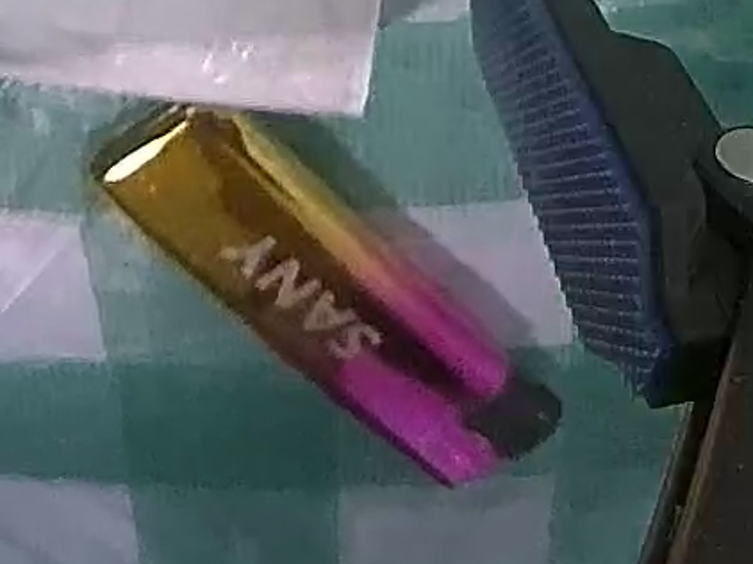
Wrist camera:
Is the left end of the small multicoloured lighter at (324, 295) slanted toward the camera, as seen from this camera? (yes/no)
yes

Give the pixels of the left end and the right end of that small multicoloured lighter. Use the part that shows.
(134, 115) and (522, 462)

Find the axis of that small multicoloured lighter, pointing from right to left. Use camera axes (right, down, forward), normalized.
x=-0.63, y=-0.62, z=-0.47

